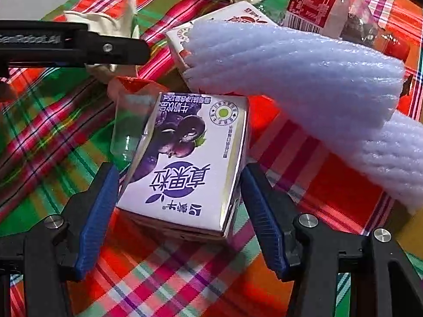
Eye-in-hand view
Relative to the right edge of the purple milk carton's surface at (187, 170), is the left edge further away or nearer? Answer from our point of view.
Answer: Further away
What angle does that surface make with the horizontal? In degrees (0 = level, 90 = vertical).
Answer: 5°
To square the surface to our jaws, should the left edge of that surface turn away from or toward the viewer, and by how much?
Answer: Turn it toward the viewer by 14°
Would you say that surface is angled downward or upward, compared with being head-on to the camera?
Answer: Up
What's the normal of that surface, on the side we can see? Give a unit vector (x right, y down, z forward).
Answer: (-0.13, -0.39, -0.91)
